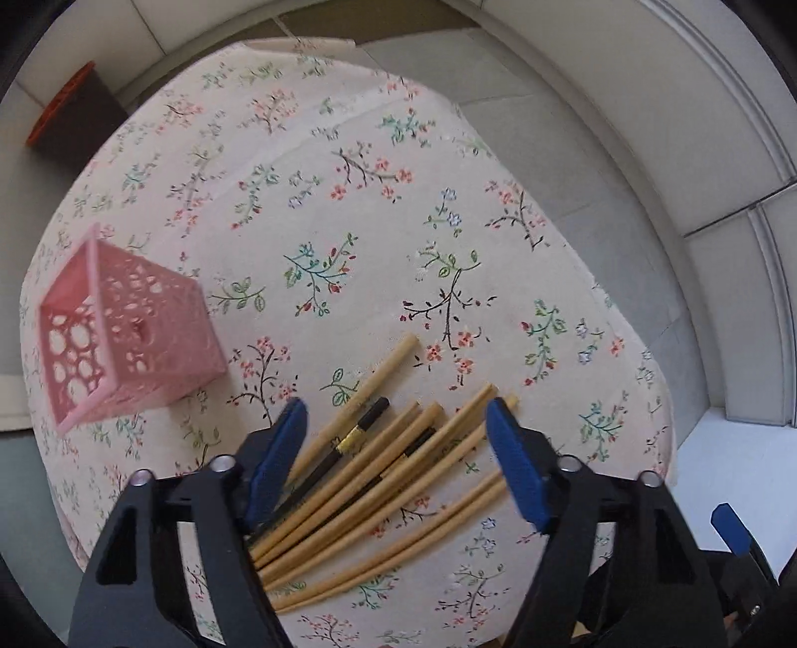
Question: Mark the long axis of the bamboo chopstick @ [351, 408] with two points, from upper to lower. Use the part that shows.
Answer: [415, 335] and [287, 479]

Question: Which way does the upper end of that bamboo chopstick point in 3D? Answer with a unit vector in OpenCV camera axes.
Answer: (0.65, -0.75, 0.11)

